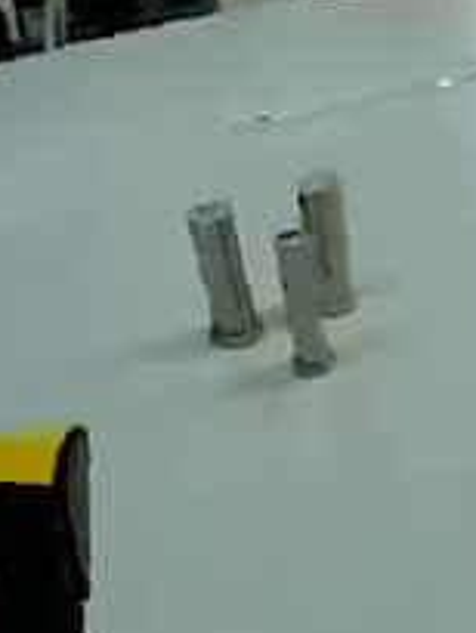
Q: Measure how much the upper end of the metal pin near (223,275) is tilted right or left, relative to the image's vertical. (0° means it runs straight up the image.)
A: left by 13°
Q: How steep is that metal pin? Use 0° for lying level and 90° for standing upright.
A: 88°
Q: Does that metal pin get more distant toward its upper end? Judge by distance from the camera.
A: no
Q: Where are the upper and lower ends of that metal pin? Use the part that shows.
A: (207,203) and (240,347)
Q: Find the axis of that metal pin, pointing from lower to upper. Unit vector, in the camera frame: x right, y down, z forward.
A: (-0.18, -0.81, -0.55)
